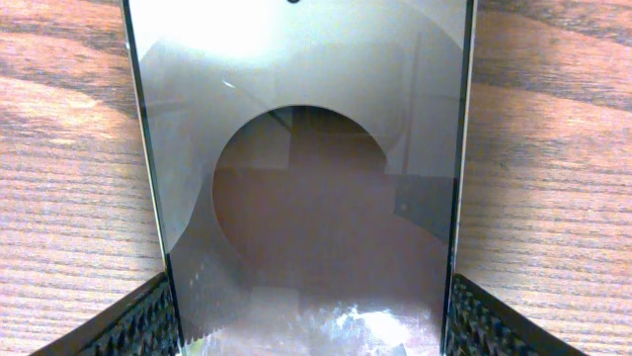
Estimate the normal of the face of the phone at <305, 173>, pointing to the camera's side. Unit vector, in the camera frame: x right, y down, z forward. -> x=-0.01, y=0.25, z=-0.97
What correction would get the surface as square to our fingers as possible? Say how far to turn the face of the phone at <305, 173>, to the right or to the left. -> 0 deg
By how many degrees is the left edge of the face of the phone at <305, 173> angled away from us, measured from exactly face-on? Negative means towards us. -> 2
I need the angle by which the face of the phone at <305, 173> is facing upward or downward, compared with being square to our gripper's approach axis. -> 12 deg upward
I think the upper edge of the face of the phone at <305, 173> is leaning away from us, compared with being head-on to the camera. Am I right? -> no
